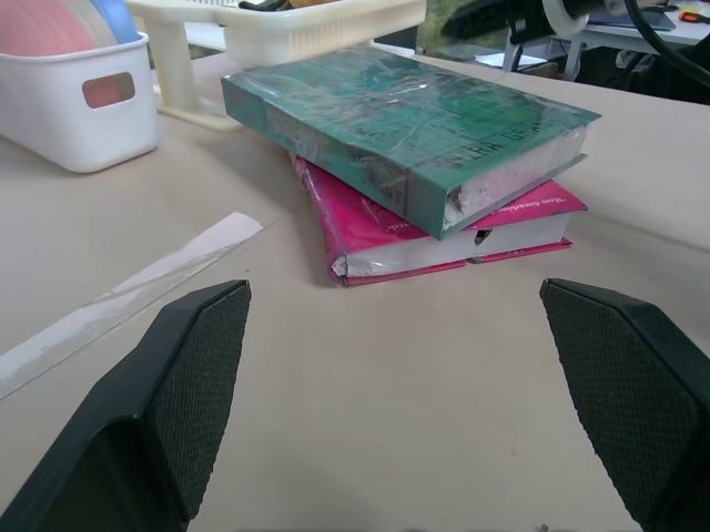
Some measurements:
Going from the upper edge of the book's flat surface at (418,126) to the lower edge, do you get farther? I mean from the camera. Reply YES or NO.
NO
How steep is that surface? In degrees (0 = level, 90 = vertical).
3°
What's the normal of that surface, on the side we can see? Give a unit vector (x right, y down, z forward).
x=0.01, y=-0.78, z=-0.63
